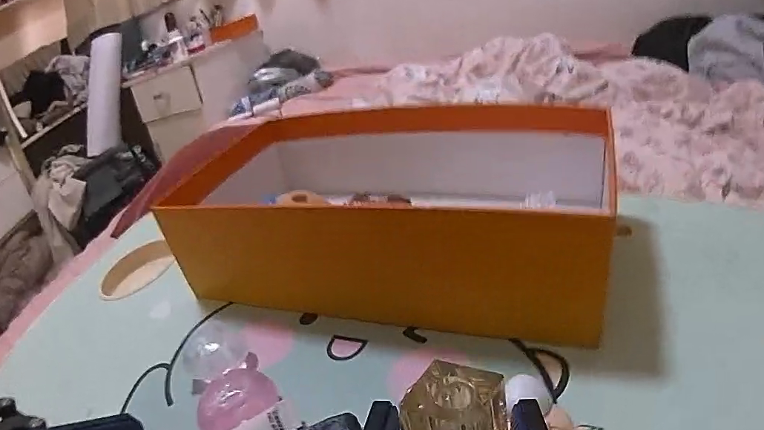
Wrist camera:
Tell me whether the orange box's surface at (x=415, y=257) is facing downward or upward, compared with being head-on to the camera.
Downward.
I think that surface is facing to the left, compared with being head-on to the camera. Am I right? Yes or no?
Yes.
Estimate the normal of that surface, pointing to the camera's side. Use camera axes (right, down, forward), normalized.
[-0.37, 0.56, -0.74]
